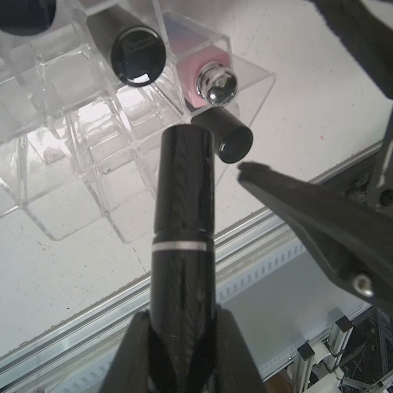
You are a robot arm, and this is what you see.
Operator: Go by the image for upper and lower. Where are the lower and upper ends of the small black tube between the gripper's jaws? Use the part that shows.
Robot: <180, 392> and <188, 124>
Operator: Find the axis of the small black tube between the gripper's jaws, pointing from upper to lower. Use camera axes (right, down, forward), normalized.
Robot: (-0.03, 0.96, -0.28)
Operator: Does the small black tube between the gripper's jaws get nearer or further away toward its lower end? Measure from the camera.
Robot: Nearer.
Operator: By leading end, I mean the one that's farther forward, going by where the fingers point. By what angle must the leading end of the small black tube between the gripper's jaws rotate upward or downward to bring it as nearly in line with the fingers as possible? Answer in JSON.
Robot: {"turn": "down", "degrees": 39}
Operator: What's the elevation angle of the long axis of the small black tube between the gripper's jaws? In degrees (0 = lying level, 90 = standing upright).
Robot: 49°.
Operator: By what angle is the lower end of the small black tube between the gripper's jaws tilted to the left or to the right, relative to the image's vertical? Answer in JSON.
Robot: {"direction": "left", "degrees": 2}
